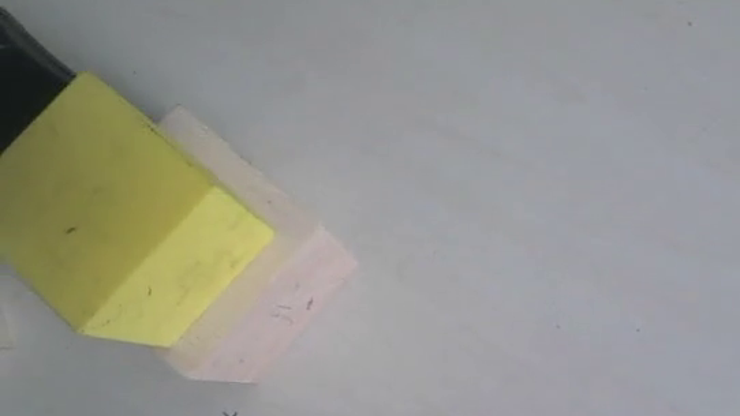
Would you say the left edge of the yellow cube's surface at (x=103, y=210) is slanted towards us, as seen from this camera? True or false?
False.

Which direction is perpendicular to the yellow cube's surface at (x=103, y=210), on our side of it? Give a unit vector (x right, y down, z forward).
(-0.19, -0.28, -0.94)

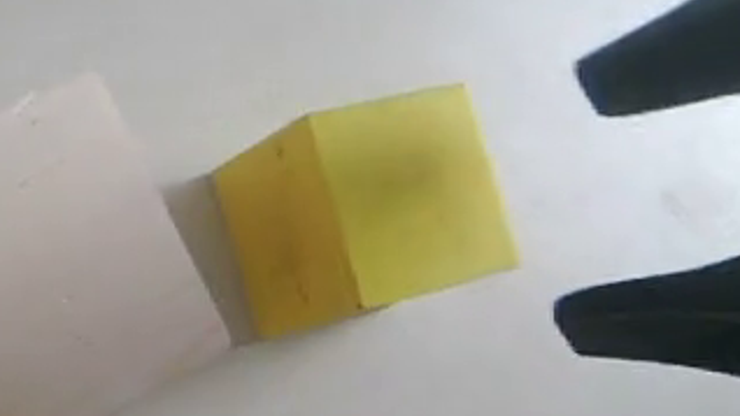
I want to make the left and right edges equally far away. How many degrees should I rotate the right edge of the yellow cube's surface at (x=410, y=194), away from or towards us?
Turn it towards us by 40 deg.

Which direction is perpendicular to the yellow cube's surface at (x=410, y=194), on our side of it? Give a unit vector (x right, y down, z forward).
(0.60, -0.20, -0.78)

